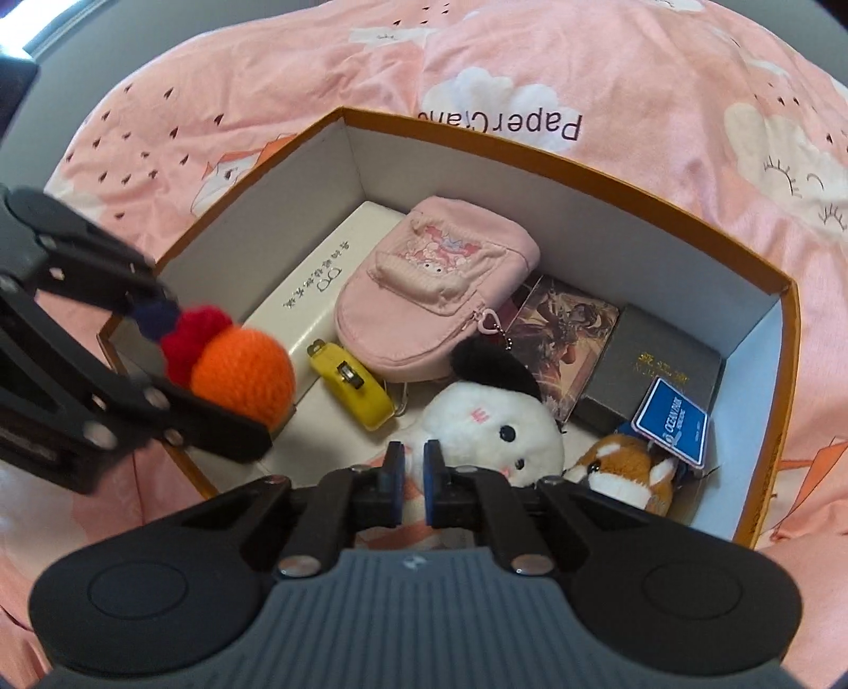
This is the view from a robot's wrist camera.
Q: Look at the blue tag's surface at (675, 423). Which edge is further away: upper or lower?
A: Upper
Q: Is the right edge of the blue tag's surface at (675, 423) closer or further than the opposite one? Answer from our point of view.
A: Further
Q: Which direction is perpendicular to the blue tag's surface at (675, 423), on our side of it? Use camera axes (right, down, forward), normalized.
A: (0.20, -0.81, -0.55)
